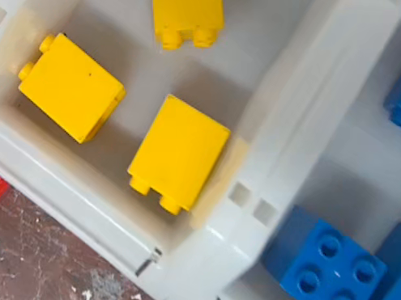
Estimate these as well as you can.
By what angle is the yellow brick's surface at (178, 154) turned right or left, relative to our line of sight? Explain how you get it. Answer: Normal (right, down, forward): (0.05, 0.02, -1.00)
Result: 0°
